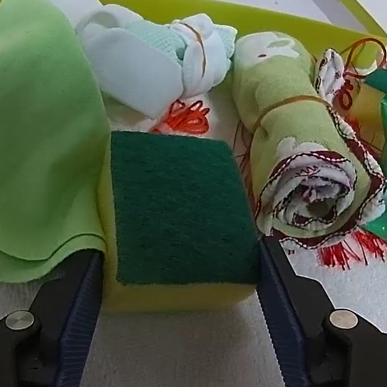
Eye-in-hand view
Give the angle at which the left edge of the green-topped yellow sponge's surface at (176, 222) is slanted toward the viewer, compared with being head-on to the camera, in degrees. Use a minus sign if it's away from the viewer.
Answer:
12
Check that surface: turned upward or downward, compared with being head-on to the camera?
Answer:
up
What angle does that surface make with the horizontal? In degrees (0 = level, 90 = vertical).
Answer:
6°
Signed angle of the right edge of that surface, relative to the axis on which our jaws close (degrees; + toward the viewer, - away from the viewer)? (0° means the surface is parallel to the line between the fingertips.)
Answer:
-10
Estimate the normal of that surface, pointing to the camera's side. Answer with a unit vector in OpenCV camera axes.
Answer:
[0.23, -0.47, -0.86]
